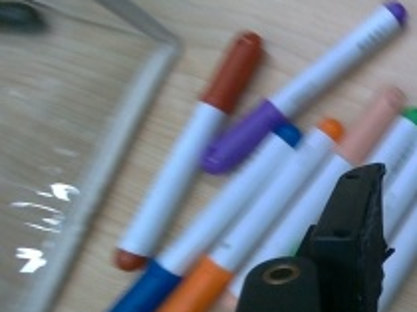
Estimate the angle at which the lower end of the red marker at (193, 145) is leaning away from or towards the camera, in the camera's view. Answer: 3 degrees towards
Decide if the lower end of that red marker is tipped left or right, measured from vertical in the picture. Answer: Left
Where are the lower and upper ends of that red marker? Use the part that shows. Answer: (123, 269) and (256, 34)
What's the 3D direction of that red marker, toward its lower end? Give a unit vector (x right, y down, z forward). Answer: x=-0.45, y=0.89, z=-0.04
